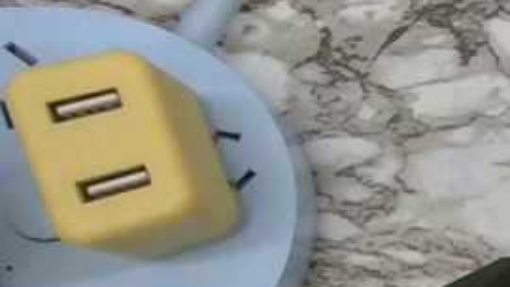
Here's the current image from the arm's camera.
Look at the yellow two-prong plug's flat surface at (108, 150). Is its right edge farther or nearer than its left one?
Nearer.
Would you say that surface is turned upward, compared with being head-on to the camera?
Yes.
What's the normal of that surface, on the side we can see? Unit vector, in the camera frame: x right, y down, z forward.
[-0.23, -0.17, -0.96]
